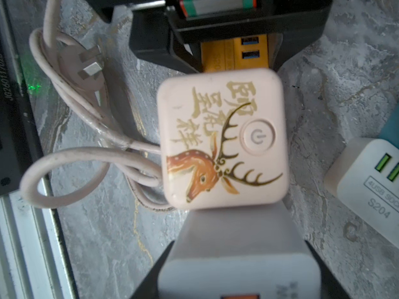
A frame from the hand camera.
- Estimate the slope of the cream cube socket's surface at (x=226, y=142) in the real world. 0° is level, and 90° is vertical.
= 7 degrees
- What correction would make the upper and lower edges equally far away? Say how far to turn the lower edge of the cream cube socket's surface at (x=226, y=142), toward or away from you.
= turn it toward me by 6 degrees
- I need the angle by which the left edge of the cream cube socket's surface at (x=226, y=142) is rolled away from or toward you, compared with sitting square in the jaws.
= 0 degrees
